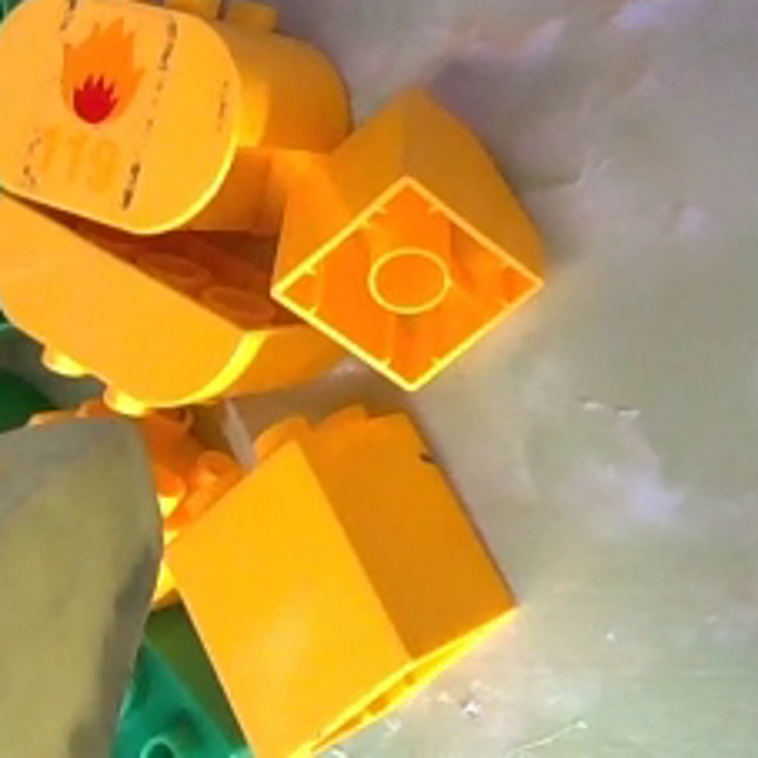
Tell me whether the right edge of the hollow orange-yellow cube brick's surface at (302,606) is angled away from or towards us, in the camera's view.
Towards

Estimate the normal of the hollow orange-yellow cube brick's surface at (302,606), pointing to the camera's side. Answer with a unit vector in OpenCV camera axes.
x=-0.55, y=0.08, z=-0.83

